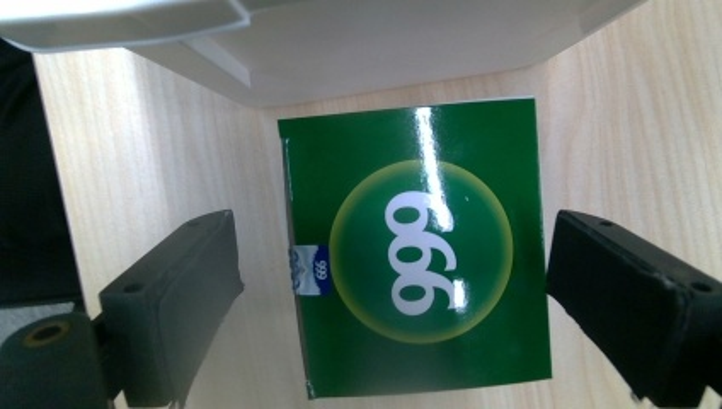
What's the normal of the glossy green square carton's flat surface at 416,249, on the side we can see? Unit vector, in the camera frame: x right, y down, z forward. [-0.01, 0.06, -1.00]
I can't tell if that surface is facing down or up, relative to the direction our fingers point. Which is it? Up
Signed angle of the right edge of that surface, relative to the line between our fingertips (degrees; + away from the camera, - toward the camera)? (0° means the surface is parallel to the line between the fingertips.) -1
